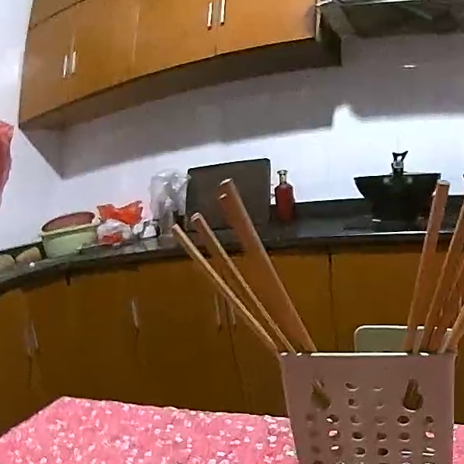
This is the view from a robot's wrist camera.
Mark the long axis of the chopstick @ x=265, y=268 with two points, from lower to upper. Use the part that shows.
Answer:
x=309, y=355 and x=224, y=181
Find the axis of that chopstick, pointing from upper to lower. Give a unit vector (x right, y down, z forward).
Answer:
(0.44, 0.86, 0.27)
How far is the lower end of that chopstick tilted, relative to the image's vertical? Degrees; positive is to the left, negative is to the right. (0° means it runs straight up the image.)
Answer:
-26
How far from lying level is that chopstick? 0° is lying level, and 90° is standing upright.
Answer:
64°
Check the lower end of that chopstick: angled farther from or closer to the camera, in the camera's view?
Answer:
farther
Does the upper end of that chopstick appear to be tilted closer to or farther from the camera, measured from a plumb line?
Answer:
closer
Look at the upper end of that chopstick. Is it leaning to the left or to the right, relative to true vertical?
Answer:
left
